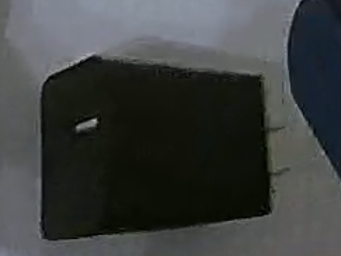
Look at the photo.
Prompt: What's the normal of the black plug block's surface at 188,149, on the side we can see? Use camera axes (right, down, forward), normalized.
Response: [0.60, -0.16, -0.78]

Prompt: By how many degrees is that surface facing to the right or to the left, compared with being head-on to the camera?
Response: 38 degrees right.

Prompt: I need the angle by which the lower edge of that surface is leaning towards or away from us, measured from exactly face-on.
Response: 10 degrees towards.

